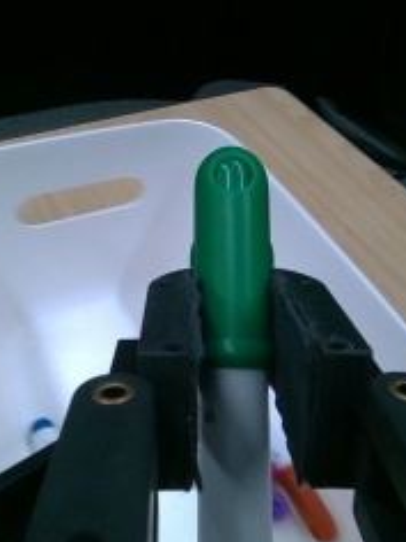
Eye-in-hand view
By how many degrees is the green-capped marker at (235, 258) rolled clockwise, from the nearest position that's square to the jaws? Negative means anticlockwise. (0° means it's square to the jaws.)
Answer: 3
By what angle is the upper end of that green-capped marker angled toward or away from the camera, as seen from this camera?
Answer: 20° away from the camera
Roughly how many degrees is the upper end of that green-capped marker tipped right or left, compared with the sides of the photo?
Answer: 2° right
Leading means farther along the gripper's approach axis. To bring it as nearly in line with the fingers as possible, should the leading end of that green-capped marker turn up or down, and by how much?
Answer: Turn it 56° down
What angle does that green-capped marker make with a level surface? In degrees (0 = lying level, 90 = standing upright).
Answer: 24°
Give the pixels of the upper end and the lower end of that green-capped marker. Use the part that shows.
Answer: (238, 147) and (231, 368)
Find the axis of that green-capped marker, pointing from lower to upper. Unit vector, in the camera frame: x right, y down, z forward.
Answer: (0.05, -0.95, 0.31)
